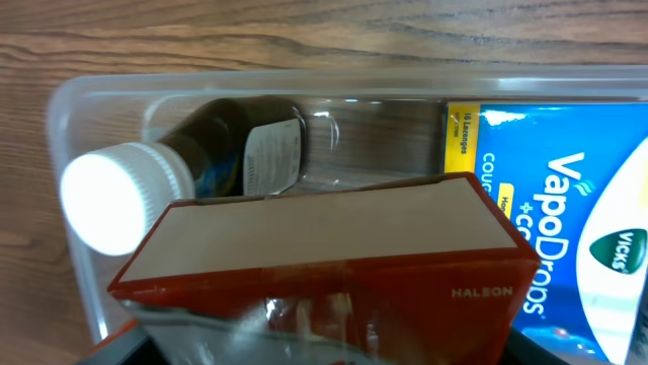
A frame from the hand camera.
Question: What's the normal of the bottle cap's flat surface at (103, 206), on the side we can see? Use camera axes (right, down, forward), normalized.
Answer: x=-0.25, y=0.28, z=-0.93

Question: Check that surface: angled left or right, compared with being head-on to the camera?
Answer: Left.

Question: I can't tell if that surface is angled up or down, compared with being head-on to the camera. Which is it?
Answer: Down.

